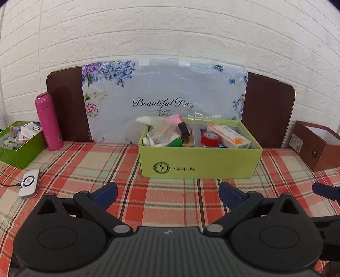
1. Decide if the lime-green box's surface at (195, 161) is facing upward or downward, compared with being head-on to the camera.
Downward
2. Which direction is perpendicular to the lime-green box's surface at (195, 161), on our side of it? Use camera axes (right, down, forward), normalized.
(-0.01, 0.52, -0.85)
